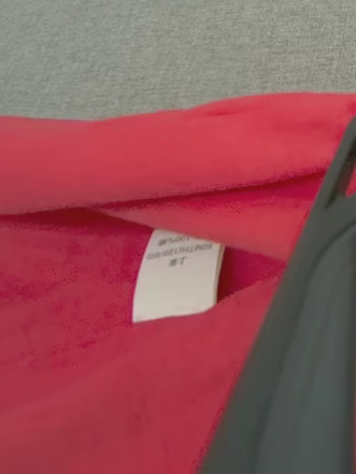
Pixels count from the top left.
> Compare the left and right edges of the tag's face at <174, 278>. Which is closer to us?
Right
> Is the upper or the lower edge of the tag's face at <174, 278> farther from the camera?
Upper
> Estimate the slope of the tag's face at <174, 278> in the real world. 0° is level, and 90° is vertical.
7 degrees
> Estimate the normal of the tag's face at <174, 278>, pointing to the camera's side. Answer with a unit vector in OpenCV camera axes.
[-0.63, -0.24, -0.74]
